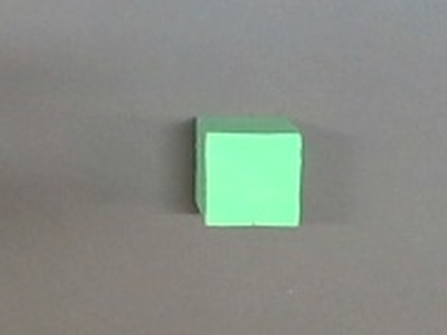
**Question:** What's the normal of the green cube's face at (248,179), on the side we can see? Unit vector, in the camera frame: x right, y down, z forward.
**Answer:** x=0.08, y=0.23, z=-0.97

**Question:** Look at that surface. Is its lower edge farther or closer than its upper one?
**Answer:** farther

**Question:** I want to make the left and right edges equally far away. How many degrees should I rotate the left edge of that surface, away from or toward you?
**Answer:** turn it 6° away from me

